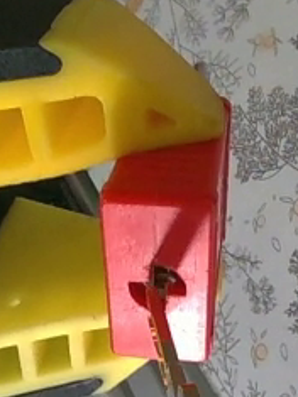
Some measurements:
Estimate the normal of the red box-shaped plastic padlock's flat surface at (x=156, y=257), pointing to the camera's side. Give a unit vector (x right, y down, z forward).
[-0.14, 0.52, -0.84]
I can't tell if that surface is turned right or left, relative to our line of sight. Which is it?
left
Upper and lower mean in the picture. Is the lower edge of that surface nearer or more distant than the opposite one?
more distant
